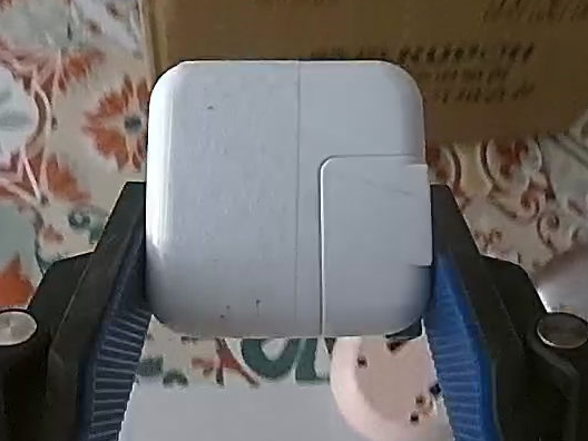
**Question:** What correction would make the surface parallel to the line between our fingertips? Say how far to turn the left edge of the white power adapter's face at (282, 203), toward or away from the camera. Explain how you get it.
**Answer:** Normal (right, down, forward): x=0.04, y=-0.09, z=-1.00
Line between the fingertips: x=1.00, y=0.00, z=0.03
Result: Turn it 1 degree away from the camera.

